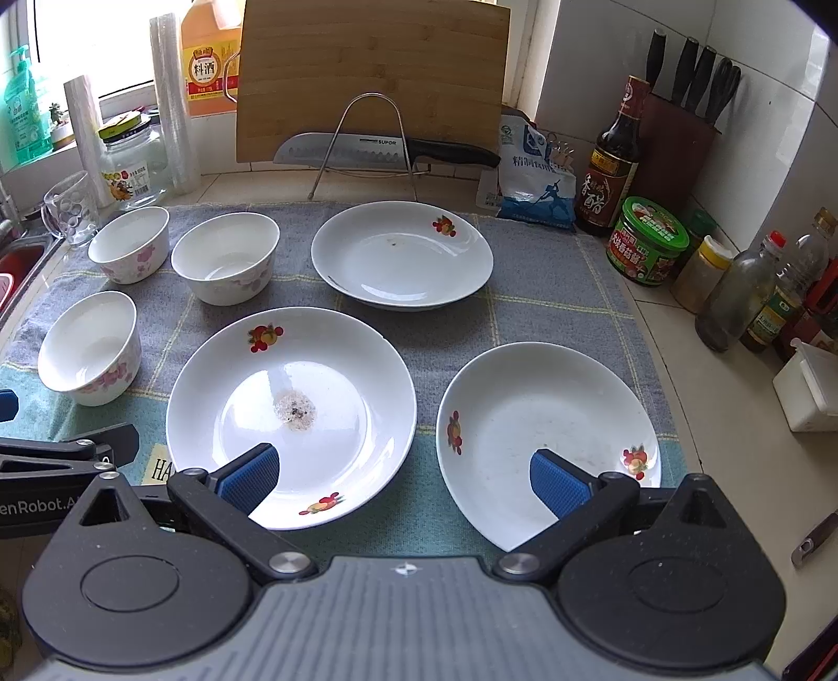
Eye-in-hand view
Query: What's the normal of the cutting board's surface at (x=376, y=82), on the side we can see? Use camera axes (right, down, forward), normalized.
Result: [0.10, 0.51, -0.85]
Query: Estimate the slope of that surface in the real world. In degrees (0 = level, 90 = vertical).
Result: 71 degrees.
